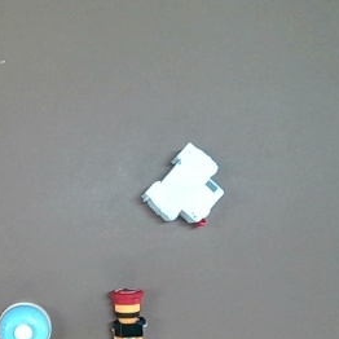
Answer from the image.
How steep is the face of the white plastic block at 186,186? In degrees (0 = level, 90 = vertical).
0 degrees
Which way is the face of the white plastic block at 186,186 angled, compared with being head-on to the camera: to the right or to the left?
To the right
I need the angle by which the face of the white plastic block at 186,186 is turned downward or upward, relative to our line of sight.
Upward by 7 degrees
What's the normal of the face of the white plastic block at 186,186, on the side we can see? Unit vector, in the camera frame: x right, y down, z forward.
(0.18, -0.14, -0.97)
